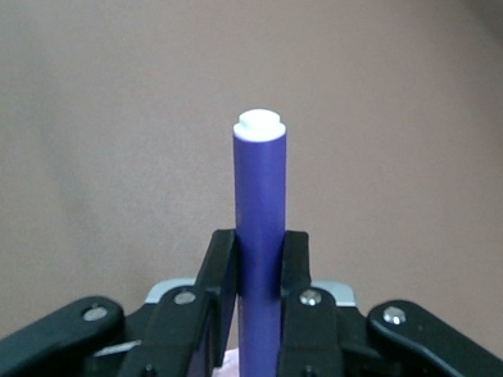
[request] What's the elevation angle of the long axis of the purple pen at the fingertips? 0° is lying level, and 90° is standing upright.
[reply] 44°
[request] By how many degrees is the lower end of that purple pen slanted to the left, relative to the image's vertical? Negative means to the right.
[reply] 1
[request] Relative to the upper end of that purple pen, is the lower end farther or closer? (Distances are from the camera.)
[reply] Farther
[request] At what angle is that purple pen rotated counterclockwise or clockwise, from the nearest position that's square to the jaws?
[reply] 3° clockwise
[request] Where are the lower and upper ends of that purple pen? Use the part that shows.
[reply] 258,376 and 261,109
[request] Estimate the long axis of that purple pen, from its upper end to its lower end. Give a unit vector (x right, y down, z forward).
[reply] x=0.00, y=0.87, z=0.49
